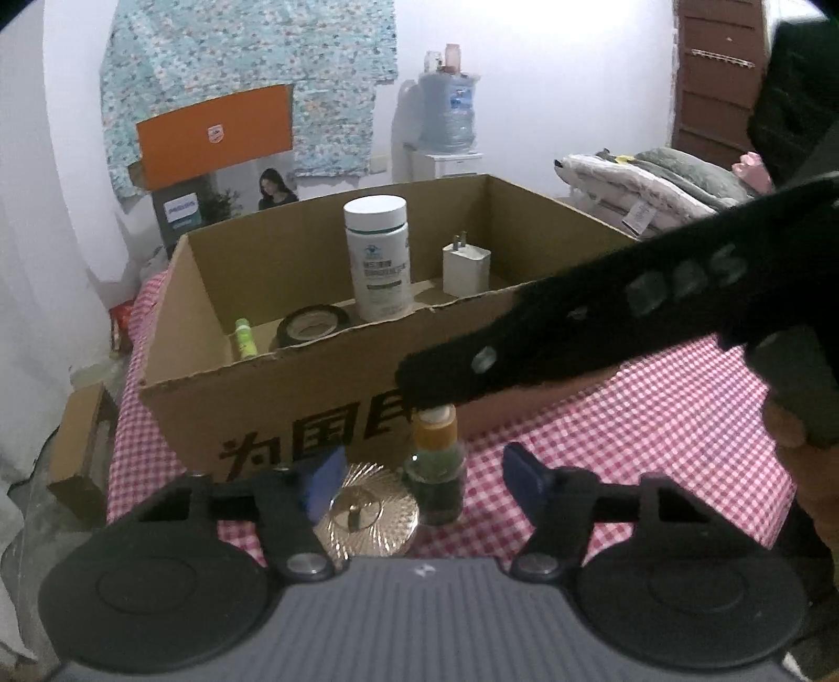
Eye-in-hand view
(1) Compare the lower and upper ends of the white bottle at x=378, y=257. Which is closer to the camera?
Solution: upper
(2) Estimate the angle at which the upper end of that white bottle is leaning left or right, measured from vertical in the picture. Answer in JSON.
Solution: {"direction": "left", "degrees": 7}
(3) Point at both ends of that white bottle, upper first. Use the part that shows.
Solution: x=371, y=195 and x=386, y=319
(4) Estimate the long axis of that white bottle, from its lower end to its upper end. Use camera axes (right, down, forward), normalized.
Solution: [-0.06, -0.81, -0.59]
